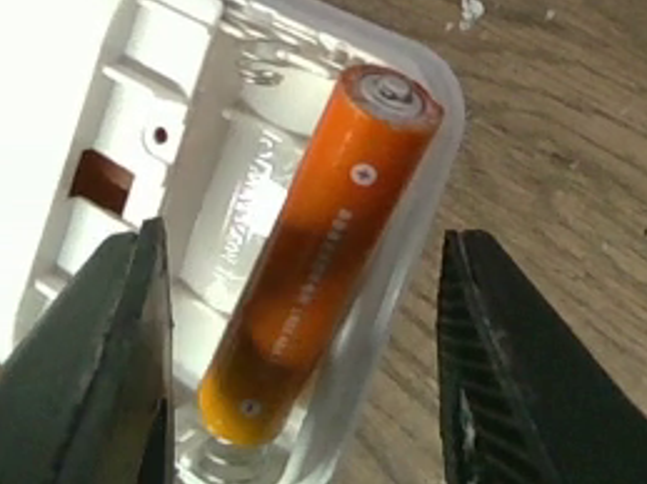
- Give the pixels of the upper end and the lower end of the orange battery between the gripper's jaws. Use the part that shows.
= (397, 72) and (229, 443)
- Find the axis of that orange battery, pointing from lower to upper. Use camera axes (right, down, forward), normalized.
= x=0.38, y=-0.80, z=-0.48
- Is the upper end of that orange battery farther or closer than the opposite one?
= closer
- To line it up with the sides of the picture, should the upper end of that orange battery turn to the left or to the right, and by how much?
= turn it left by 24°
